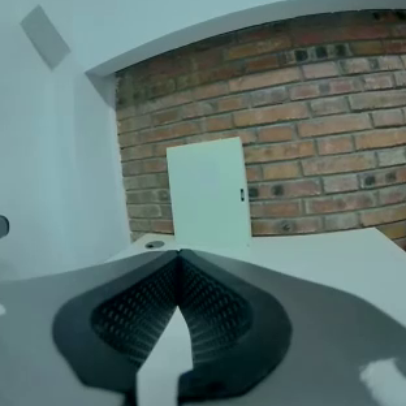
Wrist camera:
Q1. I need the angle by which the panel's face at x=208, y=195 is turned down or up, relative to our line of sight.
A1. down by 12 degrees

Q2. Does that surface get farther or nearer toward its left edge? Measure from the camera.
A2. farther

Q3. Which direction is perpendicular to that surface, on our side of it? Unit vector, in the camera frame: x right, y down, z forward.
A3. x=-0.30, y=0.23, z=-0.93

